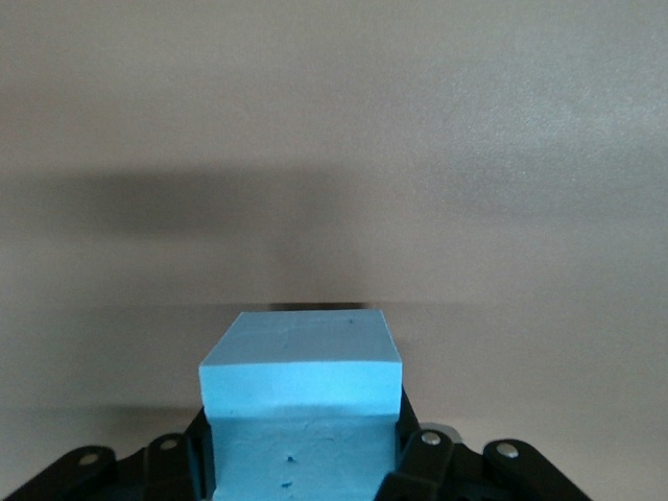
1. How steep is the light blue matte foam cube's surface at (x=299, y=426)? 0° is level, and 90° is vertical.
9 deg
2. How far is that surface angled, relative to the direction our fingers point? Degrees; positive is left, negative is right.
-2
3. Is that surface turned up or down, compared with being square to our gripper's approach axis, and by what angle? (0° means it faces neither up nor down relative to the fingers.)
0 deg
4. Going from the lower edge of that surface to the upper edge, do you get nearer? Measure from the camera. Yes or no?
yes
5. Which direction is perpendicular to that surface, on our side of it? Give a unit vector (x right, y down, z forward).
x=0.04, y=0.12, z=-0.99
